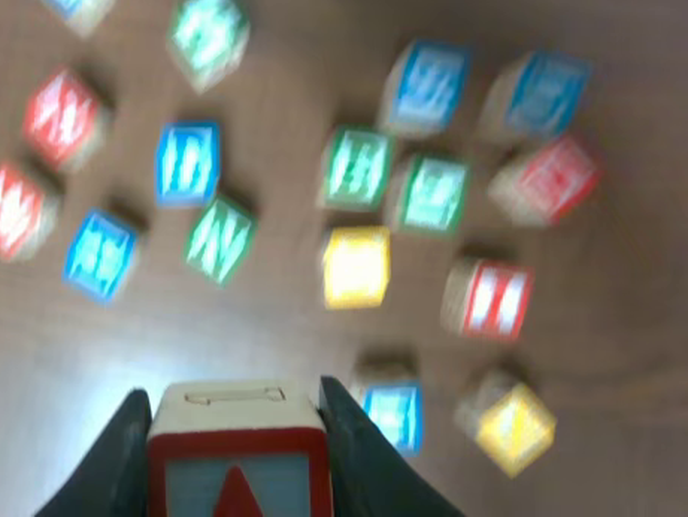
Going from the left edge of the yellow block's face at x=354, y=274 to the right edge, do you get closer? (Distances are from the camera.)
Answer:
no
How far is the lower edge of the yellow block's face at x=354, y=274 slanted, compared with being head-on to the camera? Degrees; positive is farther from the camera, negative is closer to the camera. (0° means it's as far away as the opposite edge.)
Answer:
9
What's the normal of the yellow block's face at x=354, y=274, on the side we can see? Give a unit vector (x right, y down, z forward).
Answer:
x=0.19, y=0.12, z=-0.97
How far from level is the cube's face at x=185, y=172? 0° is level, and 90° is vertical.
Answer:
0°
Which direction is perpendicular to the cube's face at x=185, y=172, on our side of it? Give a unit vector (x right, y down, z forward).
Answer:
x=0.20, y=0.09, z=-0.98
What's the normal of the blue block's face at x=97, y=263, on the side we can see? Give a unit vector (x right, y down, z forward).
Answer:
x=0.19, y=0.08, z=-0.98
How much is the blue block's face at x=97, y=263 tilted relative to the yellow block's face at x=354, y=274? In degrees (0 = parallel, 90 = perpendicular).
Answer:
2°
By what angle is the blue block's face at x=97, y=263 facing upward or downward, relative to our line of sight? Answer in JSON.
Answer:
{"direction": "down", "degrees": 6}
